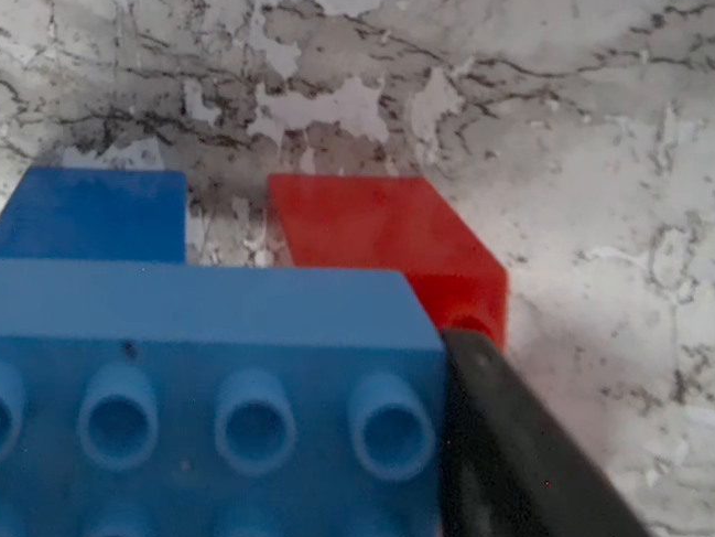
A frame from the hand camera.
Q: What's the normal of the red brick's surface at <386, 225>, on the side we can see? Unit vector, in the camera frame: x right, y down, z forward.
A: (0.08, -0.90, -0.43)
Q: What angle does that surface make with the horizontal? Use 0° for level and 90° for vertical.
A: 88°.
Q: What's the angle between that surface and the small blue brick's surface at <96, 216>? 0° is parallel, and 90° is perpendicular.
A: 2°.
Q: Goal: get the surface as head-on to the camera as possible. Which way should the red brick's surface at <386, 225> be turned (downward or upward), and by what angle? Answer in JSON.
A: {"turn": "down", "degrees": 67}
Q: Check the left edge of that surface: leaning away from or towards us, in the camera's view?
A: Towards.
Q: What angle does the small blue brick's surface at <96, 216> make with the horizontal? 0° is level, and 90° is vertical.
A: 88°.
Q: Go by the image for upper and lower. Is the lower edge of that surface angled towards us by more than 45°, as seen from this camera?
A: Yes.
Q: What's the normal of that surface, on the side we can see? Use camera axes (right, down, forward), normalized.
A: (0.11, -0.90, -0.42)
